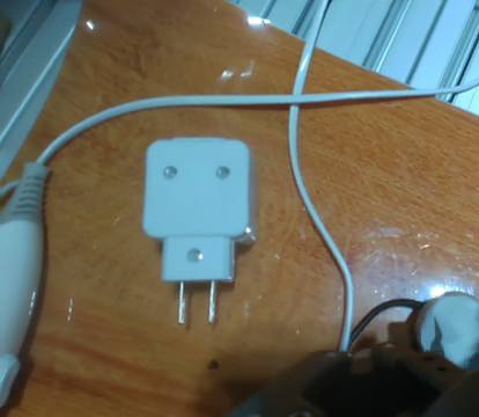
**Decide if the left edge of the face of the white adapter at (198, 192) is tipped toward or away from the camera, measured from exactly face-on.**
away from the camera

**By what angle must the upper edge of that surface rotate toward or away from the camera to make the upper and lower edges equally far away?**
turn it toward the camera by 15 degrees

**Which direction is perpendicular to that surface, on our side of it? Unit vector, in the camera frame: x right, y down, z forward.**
x=-0.17, y=-0.22, z=-0.96

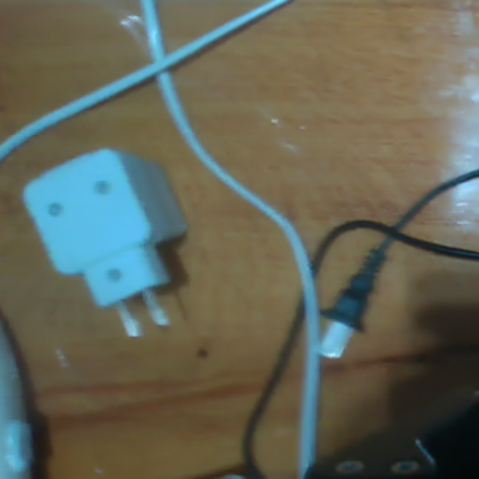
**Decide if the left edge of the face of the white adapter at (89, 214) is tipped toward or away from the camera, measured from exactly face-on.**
away from the camera

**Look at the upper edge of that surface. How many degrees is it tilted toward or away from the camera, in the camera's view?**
toward the camera by 1 degree

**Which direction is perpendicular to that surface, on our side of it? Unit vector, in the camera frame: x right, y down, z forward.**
x=-0.34, y=0.05, z=-0.94

